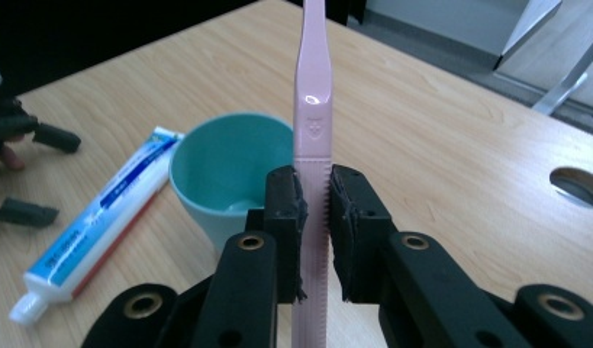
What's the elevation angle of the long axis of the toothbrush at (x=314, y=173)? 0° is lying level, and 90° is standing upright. 45°.
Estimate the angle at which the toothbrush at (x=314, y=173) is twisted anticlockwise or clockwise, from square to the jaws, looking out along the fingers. 1° anticlockwise.
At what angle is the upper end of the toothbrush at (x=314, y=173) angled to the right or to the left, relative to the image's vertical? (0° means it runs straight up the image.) 0°.
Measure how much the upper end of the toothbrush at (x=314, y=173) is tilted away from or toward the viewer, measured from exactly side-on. 8° toward.
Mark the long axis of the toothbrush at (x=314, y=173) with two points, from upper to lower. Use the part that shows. (x=314, y=0) and (x=314, y=347)
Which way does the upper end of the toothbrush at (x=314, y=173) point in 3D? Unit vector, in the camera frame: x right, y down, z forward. x=-0.01, y=-0.99, z=-0.11
